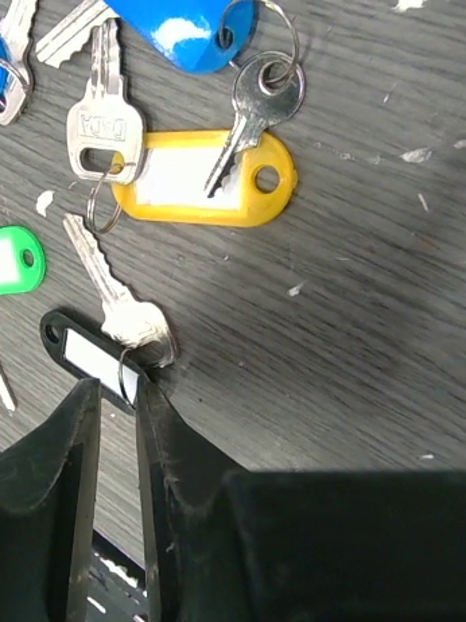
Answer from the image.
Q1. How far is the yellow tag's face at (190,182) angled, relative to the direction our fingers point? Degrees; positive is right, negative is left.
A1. -38

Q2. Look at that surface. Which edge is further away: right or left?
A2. left

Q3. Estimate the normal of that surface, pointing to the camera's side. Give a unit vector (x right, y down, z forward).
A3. [-0.41, 0.27, -0.87]

